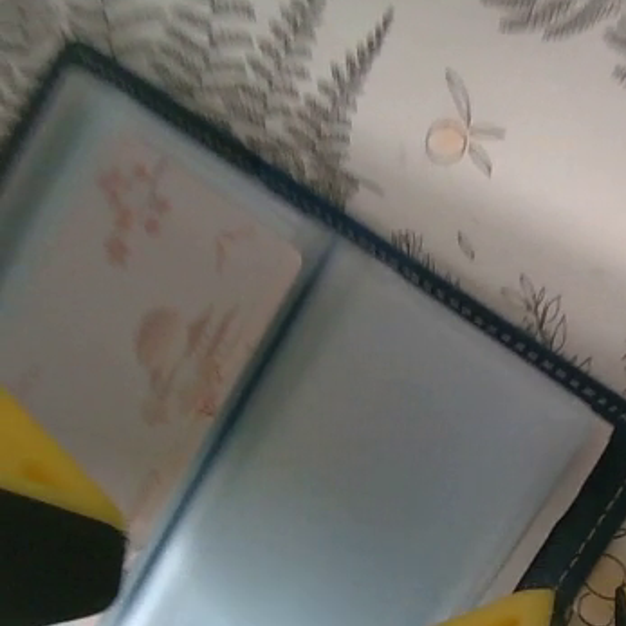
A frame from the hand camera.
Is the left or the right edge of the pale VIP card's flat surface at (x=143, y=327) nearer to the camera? The right edge.
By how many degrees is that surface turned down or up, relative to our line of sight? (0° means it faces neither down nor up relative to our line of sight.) Up by 8°.
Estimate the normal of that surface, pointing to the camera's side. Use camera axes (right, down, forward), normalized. x=-0.57, y=-0.12, z=-0.81
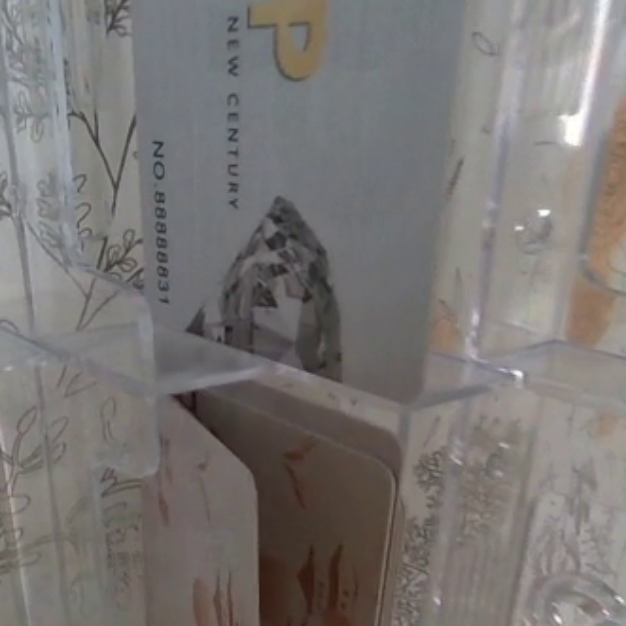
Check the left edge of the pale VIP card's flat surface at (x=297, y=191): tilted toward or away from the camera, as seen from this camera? Away from the camera.
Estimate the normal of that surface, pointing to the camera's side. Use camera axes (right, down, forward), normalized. x=-0.68, y=0.16, z=-0.71
